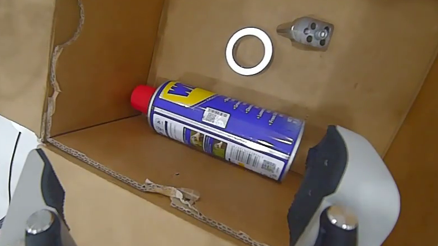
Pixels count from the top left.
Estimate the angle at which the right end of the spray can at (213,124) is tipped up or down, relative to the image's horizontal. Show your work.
Ends: right (295,156); left (132,92)
Result: Down by 21°
